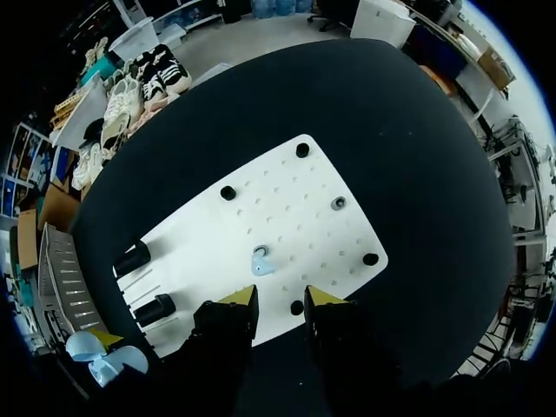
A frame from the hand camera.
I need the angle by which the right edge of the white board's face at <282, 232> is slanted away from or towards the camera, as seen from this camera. 1 degree towards
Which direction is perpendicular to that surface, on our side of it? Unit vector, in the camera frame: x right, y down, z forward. x=-0.04, y=-0.18, z=-0.98
